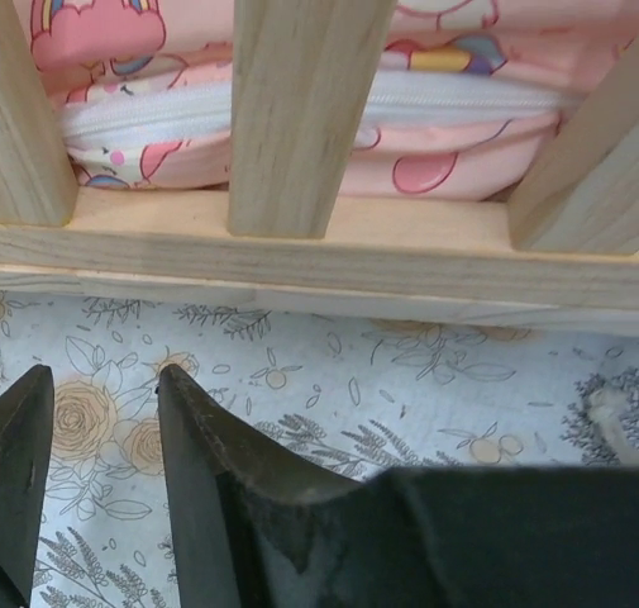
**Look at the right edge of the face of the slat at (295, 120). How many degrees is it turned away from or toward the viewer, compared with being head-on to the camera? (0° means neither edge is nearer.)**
away from the viewer by 3°

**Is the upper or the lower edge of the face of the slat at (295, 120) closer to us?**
the upper edge

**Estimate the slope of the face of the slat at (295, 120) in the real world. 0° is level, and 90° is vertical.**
89°

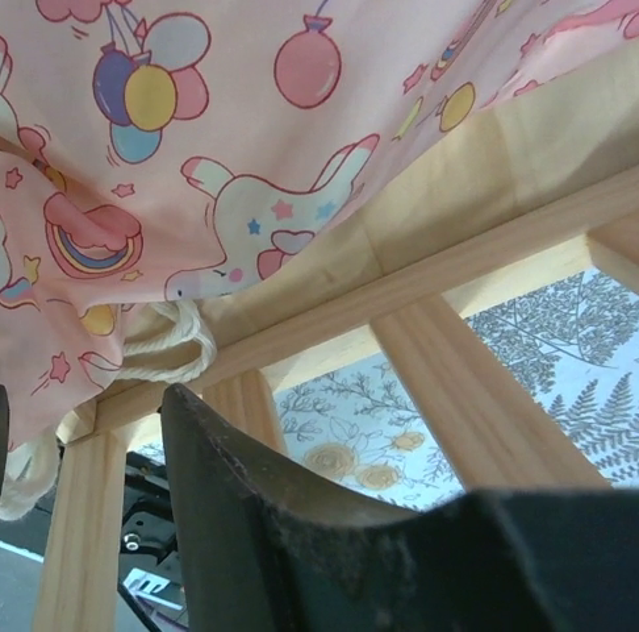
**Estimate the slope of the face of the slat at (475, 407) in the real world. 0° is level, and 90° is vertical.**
89°

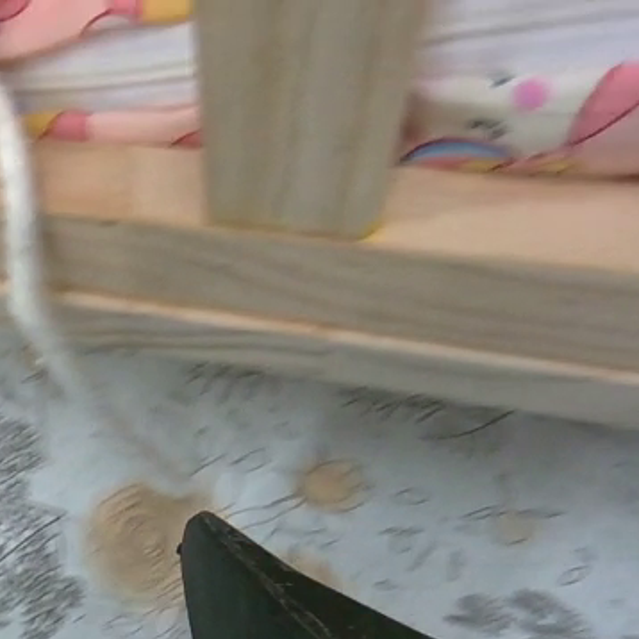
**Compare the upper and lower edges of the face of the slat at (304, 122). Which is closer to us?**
the upper edge

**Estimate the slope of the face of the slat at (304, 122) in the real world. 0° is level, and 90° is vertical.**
90°

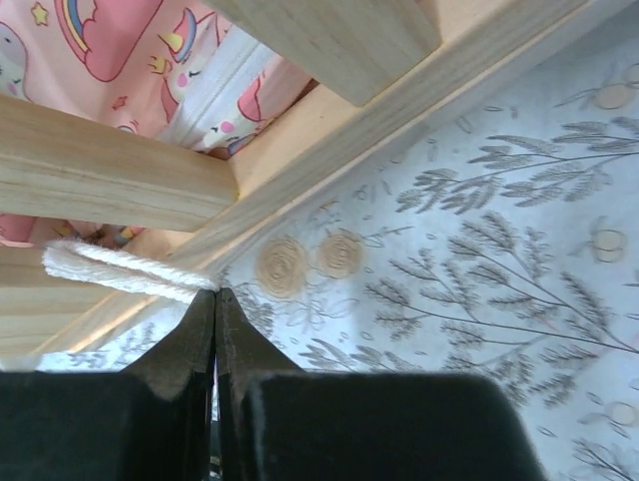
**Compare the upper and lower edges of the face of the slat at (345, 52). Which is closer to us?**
the upper edge

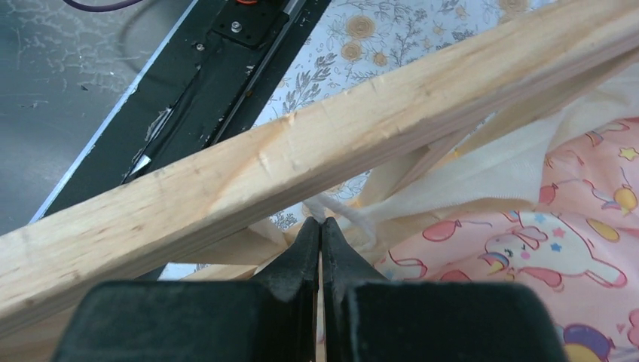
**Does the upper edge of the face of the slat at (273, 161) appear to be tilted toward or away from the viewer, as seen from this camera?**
away from the viewer

